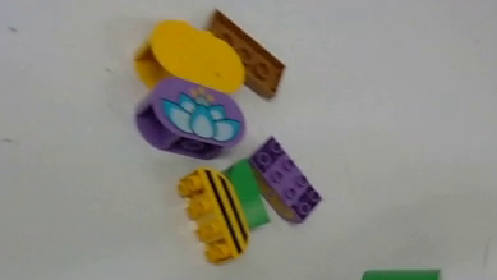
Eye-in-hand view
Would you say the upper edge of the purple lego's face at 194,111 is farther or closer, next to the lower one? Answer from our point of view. farther
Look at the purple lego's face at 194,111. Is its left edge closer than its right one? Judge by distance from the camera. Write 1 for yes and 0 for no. 1
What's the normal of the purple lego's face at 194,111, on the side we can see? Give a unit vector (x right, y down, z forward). x=0.51, y=-0.31, z=-0.80
